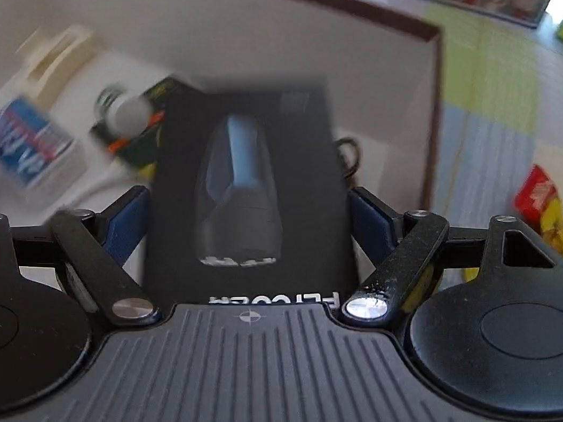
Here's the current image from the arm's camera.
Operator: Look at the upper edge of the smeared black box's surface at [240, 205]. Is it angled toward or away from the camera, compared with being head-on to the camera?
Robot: Away from the camera
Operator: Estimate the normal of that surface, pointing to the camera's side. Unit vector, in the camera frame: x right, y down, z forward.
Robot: (0.11, -0.36, -0.93)
